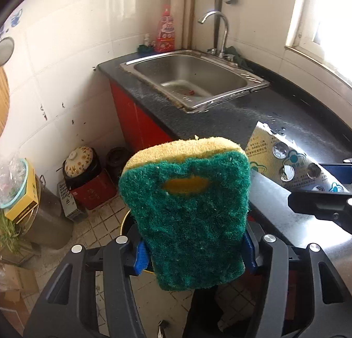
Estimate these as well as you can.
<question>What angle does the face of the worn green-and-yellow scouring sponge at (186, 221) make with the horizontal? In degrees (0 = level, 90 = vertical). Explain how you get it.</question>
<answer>Normal (right, down, forward): (0.01, 0.23, -0.97)
Up: (-0.02, -0.57, -0.82)
Result: 48°</answer>
